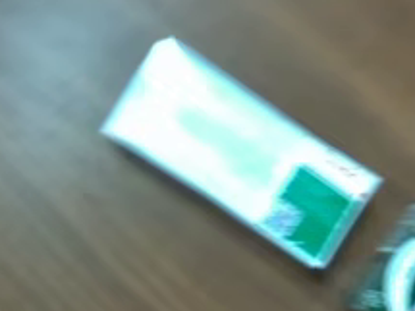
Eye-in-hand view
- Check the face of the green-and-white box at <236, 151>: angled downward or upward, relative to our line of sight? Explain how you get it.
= Normal (right, down, forward): x=-0.01, y=-0.15, z=-0.99
Result: Up
